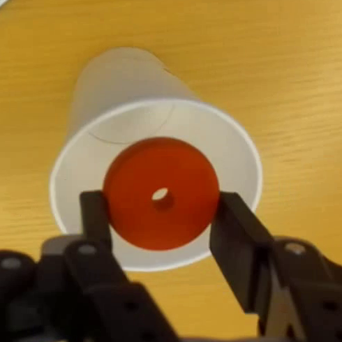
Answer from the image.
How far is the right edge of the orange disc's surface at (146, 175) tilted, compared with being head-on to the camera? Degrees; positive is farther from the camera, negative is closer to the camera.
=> 8
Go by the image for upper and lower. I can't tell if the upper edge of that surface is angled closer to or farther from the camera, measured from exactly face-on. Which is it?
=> Closer to the camera
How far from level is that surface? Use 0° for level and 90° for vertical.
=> 14°
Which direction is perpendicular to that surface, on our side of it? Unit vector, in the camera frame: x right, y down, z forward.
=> (0.18, 0.31, -0.93)
